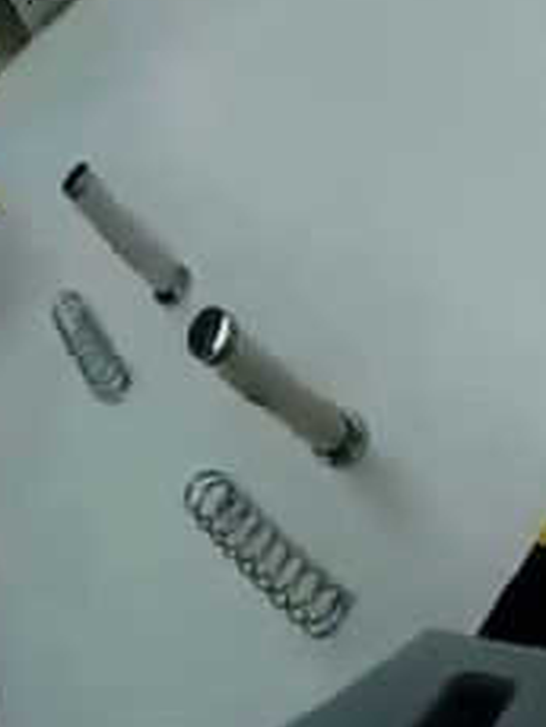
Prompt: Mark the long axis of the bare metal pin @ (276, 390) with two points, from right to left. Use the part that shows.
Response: (363, 454) and (194, 320)

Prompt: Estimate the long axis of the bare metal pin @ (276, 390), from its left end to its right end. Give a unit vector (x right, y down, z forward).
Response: x=0.54, y=0.42, z=0.73

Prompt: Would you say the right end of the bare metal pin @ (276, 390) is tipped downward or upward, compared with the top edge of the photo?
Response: down

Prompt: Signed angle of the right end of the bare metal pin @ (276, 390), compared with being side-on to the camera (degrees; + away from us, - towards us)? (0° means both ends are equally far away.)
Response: 50

